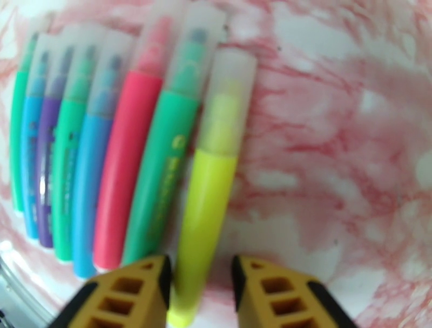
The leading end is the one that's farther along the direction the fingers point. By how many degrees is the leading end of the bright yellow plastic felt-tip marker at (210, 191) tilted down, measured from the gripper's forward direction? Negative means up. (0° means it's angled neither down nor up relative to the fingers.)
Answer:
-69
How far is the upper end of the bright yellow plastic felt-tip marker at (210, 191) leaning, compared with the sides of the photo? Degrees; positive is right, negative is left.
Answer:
12
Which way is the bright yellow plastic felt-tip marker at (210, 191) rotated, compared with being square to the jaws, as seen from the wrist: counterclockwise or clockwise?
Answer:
clockwise
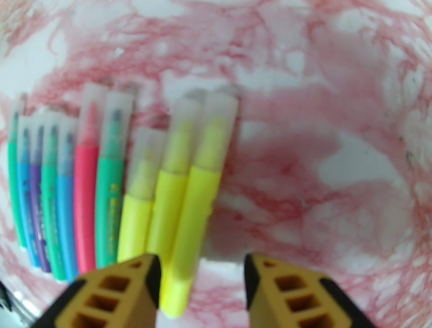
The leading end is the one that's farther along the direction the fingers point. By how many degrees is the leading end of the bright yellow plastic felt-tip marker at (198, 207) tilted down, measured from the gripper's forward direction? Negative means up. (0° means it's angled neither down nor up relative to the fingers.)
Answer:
-62
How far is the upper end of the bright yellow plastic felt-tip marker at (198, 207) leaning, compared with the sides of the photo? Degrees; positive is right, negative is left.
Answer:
14
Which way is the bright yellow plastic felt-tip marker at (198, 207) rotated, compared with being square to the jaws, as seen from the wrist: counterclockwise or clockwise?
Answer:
clockwise
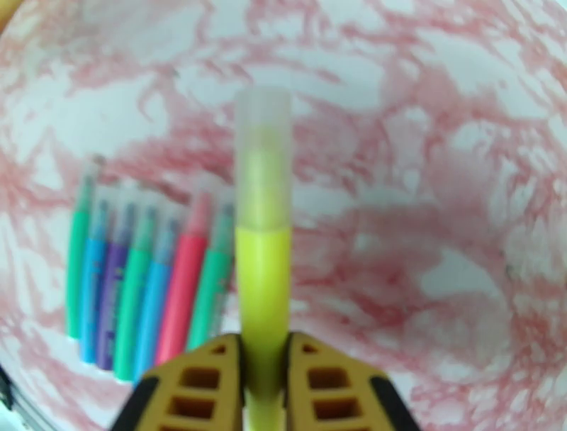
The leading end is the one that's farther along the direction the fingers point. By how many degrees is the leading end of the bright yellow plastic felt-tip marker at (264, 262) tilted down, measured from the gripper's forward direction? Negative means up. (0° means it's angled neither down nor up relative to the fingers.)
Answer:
-70
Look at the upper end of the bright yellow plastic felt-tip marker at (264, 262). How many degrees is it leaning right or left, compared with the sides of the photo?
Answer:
0 degrees
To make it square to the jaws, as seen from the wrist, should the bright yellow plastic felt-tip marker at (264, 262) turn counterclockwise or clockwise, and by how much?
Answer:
turn it counterclockwise by 1 degree
